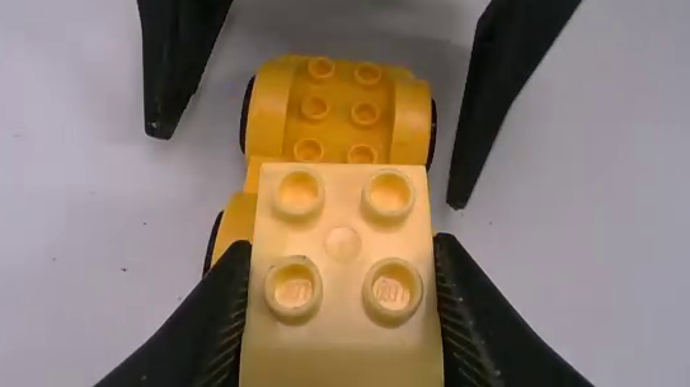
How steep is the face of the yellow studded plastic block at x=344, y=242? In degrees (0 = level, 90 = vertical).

3 degrees

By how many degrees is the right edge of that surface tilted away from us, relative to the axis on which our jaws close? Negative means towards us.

3

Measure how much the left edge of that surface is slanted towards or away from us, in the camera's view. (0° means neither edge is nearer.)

3 degrees towards

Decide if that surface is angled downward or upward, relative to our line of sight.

Up

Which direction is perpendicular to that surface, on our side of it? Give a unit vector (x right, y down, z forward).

x=0.05, y=-0.38, z=-0.92

